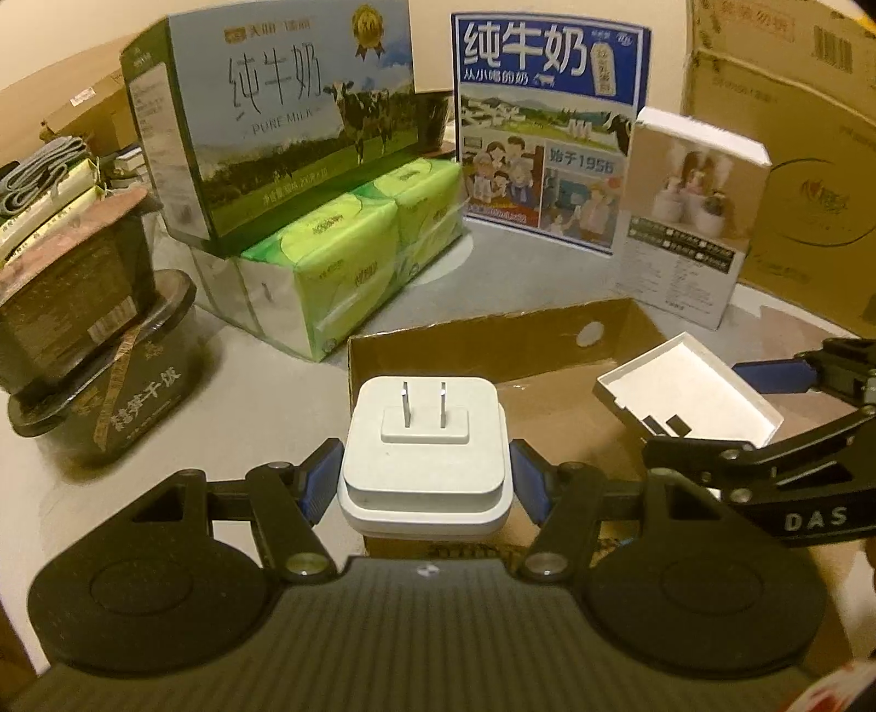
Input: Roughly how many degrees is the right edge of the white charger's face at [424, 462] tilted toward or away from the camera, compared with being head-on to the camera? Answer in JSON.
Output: {"direction": "toward", "degrees": 2}
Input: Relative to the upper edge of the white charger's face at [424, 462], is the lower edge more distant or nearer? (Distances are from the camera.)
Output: Nearer.
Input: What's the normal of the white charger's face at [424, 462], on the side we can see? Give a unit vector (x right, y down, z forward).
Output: x=0.00, y=-0.75, z=-0.66
